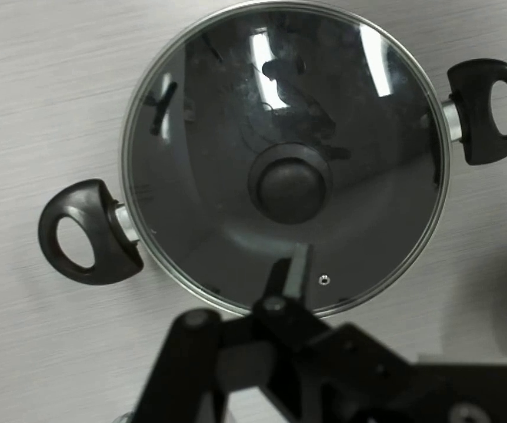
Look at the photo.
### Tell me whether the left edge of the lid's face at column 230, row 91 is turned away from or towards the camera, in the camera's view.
away

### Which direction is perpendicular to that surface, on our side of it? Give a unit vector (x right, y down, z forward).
(-0.15, 0.28, -0.95)

